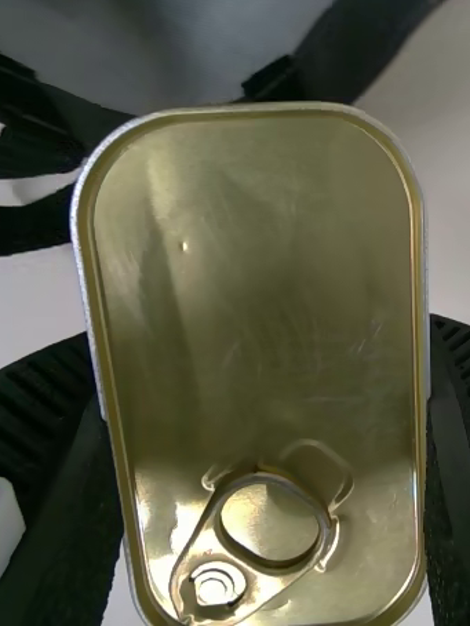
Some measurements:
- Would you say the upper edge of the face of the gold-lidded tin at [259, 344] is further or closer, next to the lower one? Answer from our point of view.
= closer
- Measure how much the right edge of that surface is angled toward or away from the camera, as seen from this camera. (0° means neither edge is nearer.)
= toward by 2 degrees
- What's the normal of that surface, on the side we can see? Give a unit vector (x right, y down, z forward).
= [-0.07, 0.14, -0.99]
